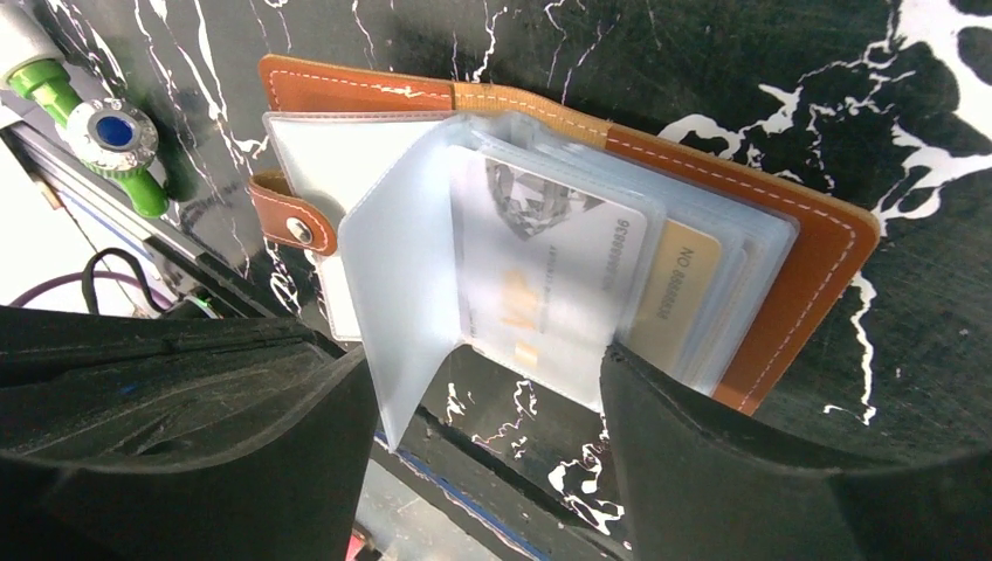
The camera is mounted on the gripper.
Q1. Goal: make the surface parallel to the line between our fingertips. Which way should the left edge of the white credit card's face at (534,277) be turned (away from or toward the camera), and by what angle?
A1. Turn it toward the camera by 30°.

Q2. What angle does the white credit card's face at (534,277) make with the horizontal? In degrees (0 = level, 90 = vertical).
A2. 6°.

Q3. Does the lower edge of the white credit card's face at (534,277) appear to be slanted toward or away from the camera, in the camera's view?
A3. Away from the camera.

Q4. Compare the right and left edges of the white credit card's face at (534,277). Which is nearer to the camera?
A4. The right edge.

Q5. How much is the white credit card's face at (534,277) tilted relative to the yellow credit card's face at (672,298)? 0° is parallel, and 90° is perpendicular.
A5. 3°.

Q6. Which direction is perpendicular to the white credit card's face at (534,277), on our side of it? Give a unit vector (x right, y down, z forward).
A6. x=-0.49, y=0.63, z=-0.60

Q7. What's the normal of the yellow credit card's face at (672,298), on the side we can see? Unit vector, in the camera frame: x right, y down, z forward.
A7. x=-0.53, y=0.59, z=-0.60

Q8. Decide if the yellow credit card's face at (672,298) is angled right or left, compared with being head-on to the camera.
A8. Left.

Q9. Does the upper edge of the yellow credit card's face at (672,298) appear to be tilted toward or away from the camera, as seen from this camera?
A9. Toward the camera.

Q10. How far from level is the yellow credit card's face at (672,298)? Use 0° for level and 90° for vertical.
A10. 2°.

